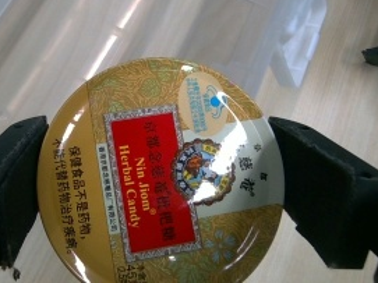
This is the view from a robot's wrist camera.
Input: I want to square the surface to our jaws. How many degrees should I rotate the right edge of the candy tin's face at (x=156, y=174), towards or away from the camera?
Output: Turn it towards the camera by 2°
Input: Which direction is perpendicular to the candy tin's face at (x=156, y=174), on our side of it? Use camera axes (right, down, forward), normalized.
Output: [0.22, -0.02, -0.98]
